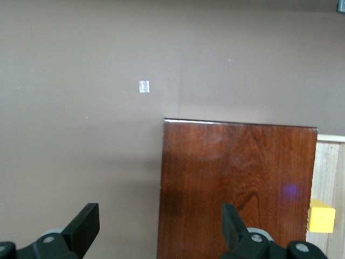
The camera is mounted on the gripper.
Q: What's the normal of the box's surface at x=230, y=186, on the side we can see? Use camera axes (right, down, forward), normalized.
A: x=0.04, y=0.05, z=-1.00
